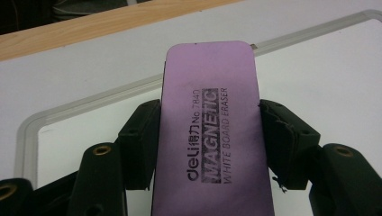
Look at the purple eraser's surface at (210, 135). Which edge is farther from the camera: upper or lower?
The upper edge
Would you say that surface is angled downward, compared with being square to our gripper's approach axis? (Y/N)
N
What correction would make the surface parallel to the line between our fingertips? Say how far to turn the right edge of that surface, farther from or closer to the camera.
Turn it farther from the camera by 3 deg
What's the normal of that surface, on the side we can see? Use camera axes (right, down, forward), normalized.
x=-0.05, y=-0.41, z=-0.91
